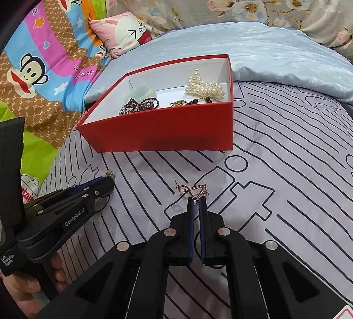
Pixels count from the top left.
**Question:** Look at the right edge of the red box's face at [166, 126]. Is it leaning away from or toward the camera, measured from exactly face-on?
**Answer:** toward

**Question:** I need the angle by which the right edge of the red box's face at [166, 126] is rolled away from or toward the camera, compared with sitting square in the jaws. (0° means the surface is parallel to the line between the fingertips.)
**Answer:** 8° toward

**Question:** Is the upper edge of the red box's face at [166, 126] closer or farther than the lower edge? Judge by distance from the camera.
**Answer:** closer

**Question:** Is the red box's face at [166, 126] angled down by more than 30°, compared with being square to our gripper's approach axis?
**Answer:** yes

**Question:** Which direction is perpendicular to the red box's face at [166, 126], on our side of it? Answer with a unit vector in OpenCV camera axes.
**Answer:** [-0.21, 0.82, -0.53]

